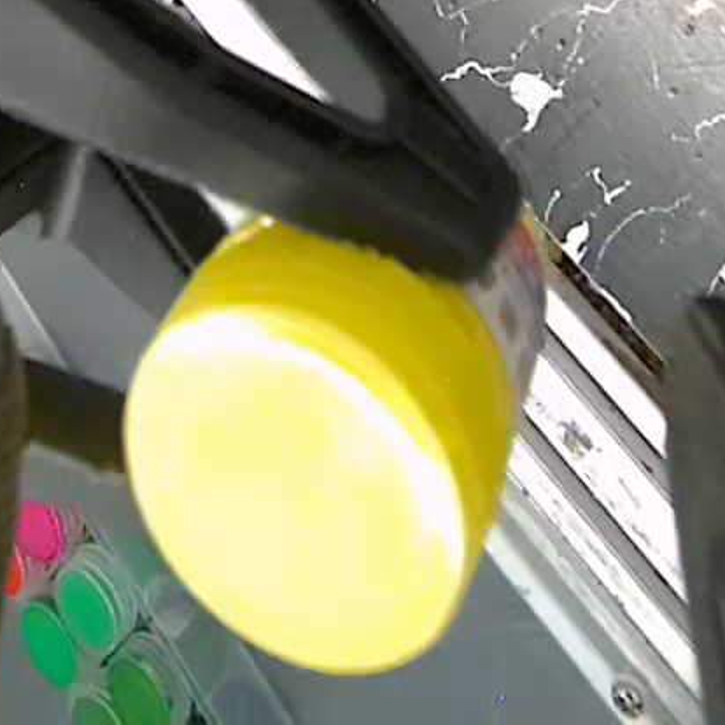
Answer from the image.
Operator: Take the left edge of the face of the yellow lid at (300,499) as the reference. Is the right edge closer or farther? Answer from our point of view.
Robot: closer
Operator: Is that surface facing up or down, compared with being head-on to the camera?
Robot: down
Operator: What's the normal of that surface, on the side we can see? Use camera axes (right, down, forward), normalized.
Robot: (-0.31, 0.56, -0.77)
